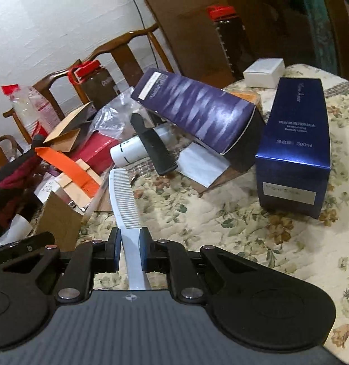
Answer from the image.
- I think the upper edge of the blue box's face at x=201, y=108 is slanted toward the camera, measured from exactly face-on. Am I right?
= No.
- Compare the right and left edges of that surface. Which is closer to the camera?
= Right.
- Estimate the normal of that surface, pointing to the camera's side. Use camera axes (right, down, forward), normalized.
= x=-0.60, y=-0.22, z=-0.77
